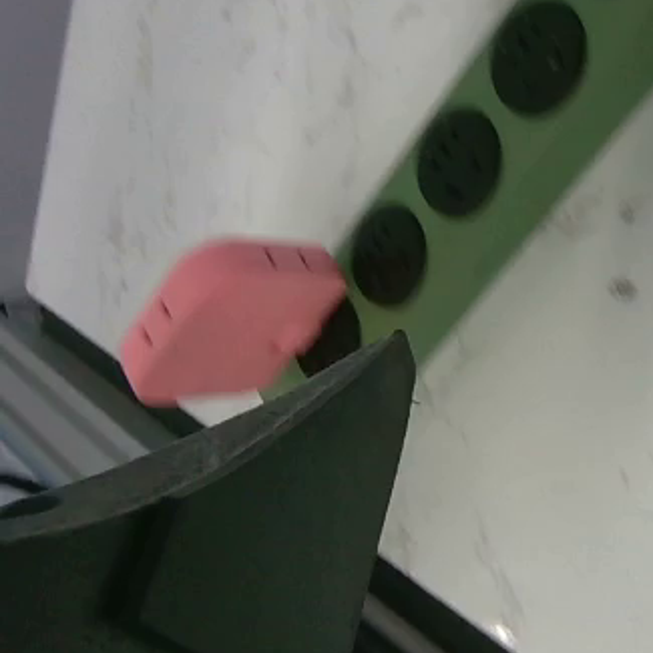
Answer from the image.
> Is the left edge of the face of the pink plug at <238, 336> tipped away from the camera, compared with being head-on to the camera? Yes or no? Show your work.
Normal (right, down, forward): [0.43, 0.71, -0.56]
Result: No
